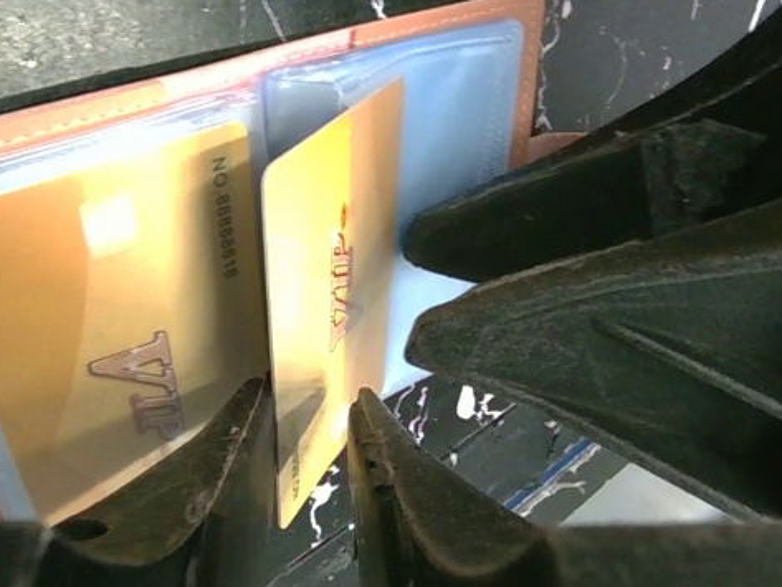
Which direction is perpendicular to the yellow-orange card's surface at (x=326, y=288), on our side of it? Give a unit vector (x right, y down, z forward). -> x=0.88, y=0.29, z=-0.38
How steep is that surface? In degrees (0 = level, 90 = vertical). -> 18 degrees
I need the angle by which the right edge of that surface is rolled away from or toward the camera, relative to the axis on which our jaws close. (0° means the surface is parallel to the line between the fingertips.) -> 57 degrees away
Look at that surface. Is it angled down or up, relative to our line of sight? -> down
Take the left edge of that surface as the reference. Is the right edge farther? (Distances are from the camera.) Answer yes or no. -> yes
